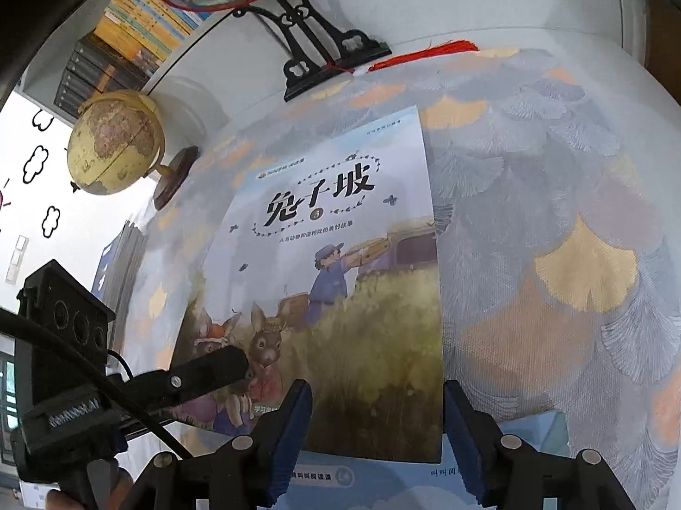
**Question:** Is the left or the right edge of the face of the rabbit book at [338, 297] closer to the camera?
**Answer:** Right.

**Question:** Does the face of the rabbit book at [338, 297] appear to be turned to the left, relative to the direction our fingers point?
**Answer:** Yes.

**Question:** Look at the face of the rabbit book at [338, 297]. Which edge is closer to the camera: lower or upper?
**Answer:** Lower.

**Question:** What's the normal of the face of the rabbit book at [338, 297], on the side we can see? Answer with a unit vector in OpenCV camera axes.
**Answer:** x=-0.45, y=-0.51, z=-0.74

